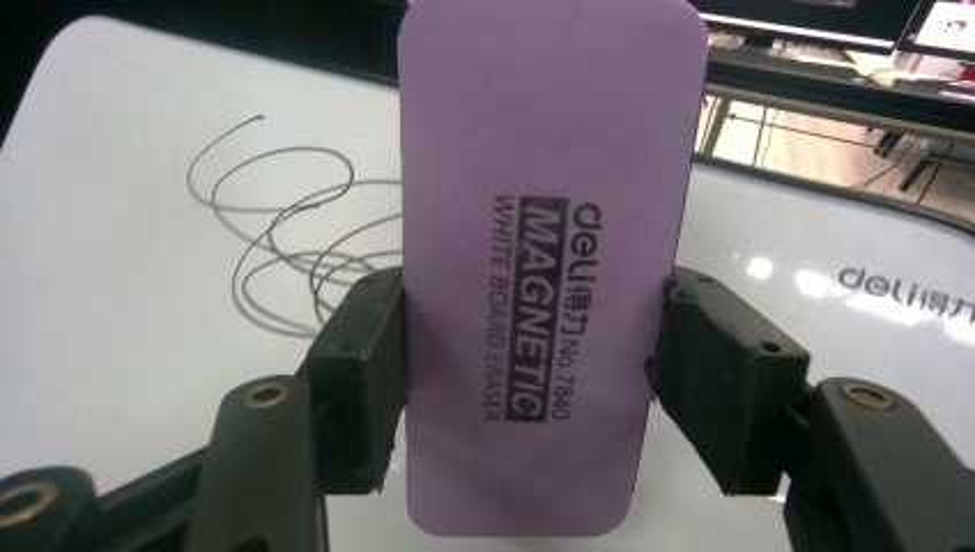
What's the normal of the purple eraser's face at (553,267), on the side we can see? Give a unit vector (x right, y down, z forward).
x=-0.03, y=0.25, z=-0.97
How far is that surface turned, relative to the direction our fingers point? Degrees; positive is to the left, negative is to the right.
2
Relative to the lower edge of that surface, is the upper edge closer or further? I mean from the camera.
Closer.
